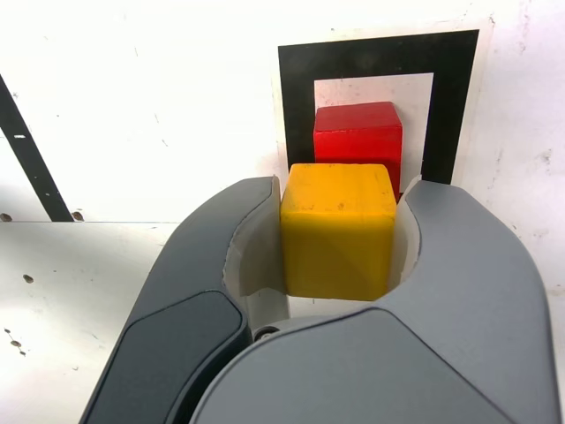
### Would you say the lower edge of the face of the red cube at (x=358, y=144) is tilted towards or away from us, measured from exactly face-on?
away

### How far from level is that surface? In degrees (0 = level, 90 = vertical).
4 degrees

